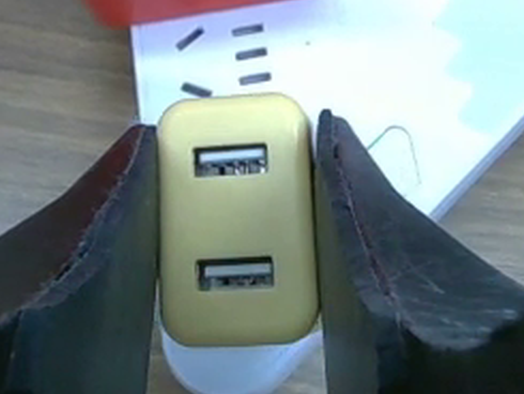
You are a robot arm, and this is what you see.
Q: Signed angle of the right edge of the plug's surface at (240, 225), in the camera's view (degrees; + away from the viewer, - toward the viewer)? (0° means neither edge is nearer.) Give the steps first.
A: Normal (right, down, forward): [0.04, -0.04, -1.00]
Result: 1
